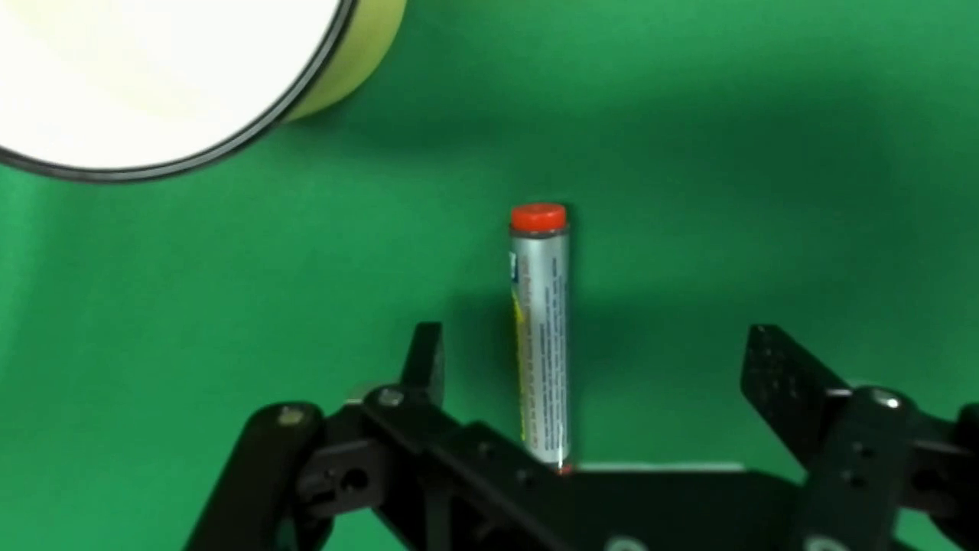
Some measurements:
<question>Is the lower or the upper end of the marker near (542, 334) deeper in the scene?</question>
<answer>Lower</answer>
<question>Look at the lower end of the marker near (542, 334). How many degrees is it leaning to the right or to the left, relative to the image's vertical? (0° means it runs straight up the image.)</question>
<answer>Right by 3°</answer>
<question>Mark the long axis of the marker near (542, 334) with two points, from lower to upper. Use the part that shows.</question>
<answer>(548, 472) and (536, 203)</answer>
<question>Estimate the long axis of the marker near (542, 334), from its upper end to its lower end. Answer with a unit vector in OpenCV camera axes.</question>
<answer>[0.07, 0.93, 0.35]</answer>
